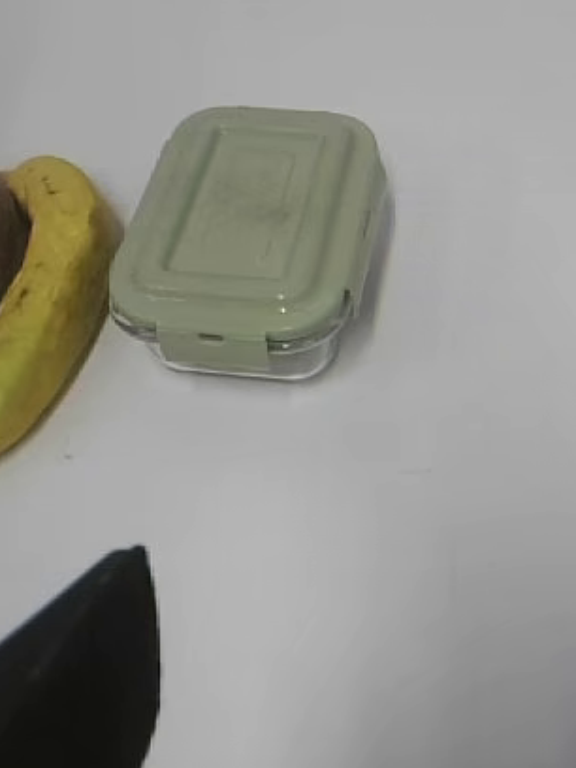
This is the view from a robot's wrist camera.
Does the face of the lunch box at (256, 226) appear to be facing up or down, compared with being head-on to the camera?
up

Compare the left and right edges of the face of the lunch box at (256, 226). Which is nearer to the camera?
the right edge

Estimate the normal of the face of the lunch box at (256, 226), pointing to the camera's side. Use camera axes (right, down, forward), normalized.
x=-0.12, y=-0.60, z=-0.79

